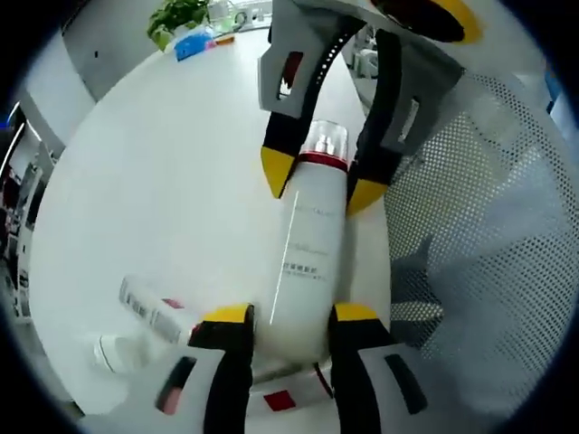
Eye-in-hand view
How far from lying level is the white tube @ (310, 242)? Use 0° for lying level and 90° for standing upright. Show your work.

Ends: lower (287, 361); upper (327, 121)
Axis, upper to lower (right, down, forward): x=-0.19, y=0.92, z=-0.34
Up: x=-0.06, y=-0.40, z=-0.92
Result: 2°

